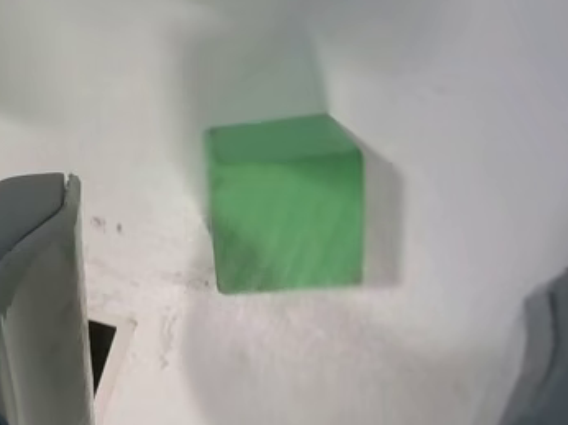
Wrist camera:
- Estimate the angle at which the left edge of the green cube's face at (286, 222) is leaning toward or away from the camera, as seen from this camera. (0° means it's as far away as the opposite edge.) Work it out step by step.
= Normal (right, down, forward): x=0.14, y=0.37, z=-0.92
Result: toward the camera by 9°
